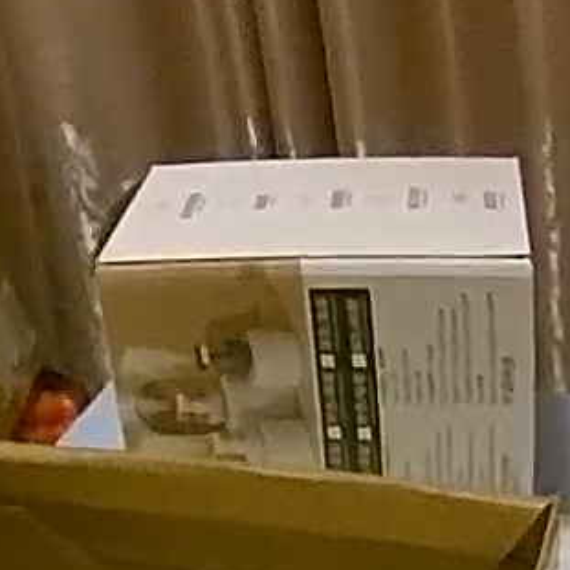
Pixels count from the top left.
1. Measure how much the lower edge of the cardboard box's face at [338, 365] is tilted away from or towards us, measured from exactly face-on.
Away by 25 deg.
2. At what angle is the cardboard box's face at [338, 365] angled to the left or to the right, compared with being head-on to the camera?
Left by 6 deg.
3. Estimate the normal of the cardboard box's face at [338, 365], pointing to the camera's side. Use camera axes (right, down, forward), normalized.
(-0.12, 0.38, -0.92)
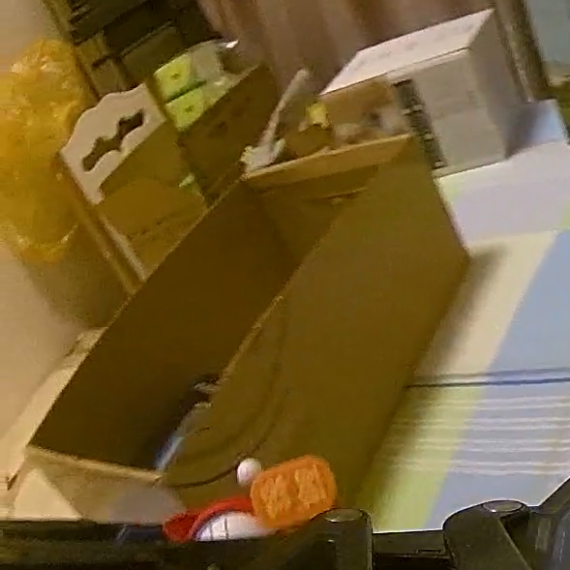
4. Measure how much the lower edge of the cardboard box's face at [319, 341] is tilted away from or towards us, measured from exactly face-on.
Towards by 3 deg.
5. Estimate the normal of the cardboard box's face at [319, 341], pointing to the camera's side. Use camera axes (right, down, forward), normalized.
(0.70, -0.07, -0.71)
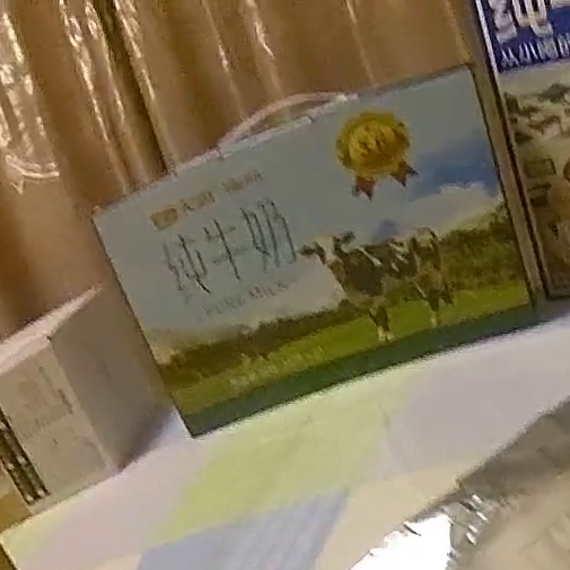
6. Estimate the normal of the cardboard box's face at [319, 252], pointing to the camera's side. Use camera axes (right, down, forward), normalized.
(-0.21, 0.28, -0.94)
